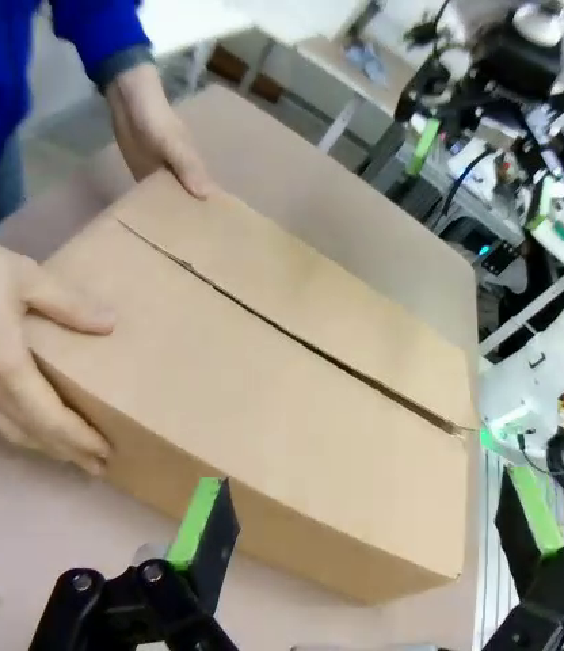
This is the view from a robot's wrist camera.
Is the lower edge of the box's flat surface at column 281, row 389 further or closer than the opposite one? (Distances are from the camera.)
Closer.
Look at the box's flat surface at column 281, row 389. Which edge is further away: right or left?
The right edge.
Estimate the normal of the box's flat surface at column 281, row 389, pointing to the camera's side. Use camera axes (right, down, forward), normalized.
x=0.47, y=-0.56, z=-0.68
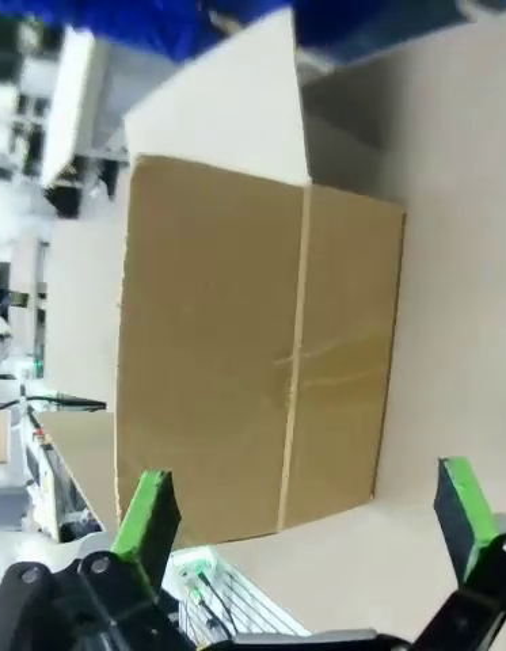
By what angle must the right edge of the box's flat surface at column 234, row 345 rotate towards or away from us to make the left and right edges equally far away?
Turn it towards us by 27 degrees.
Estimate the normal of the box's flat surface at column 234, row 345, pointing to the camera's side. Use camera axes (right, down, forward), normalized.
x=0.49, y=0.11, z=-0.86
